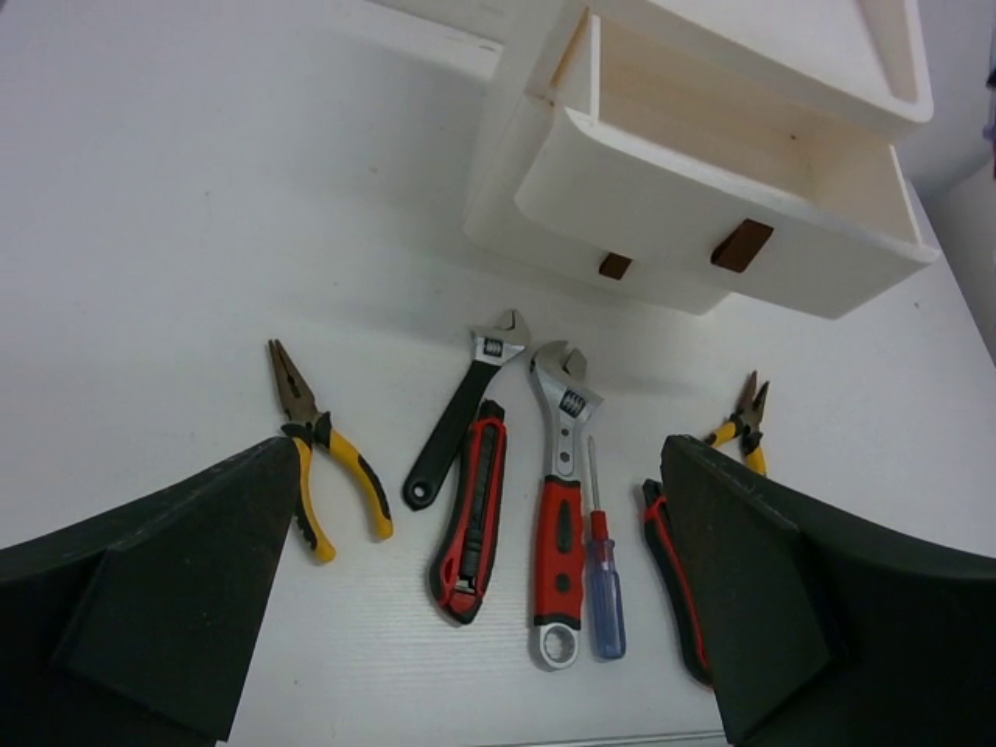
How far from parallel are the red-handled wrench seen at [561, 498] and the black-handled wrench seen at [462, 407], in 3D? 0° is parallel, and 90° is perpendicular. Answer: 18 deg
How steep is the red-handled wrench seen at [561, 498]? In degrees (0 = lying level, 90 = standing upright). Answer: 1 deg
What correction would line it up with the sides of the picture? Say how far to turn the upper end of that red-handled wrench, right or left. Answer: turn it 3 deg left
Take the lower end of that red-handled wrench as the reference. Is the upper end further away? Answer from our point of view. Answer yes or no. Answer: yes
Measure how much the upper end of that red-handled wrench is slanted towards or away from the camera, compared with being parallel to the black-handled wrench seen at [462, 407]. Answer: 5 deg towards the camera
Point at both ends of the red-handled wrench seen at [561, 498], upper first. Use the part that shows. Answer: [569, 341] and [553, 668]
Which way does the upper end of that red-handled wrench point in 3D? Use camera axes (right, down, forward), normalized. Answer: x=0.10, y=-0.85, z=0.52
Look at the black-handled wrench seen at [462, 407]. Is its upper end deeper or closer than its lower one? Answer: deeper
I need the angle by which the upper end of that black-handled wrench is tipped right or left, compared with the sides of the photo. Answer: 29 deg right
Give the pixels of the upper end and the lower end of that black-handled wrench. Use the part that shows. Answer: [515, 310] and [408, 507]
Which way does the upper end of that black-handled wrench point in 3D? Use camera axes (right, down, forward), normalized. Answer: x=0.39, y=-0.74, z=0.55
